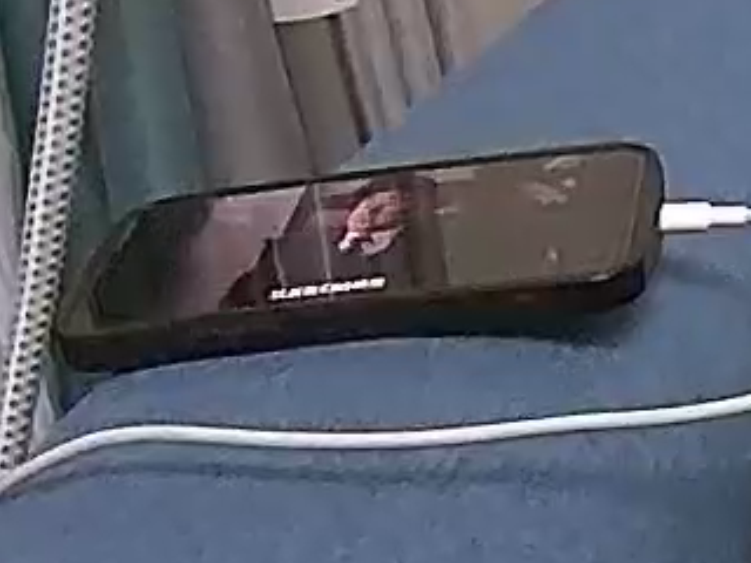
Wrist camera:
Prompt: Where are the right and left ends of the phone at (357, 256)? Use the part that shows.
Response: (665, 219) and (53, 302)

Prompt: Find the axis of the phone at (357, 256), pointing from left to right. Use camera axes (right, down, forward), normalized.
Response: (0.96, -0.11, -0.25)

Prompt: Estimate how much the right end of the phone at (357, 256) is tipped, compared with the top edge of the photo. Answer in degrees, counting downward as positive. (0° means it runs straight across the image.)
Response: -8

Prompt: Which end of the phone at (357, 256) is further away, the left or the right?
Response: left

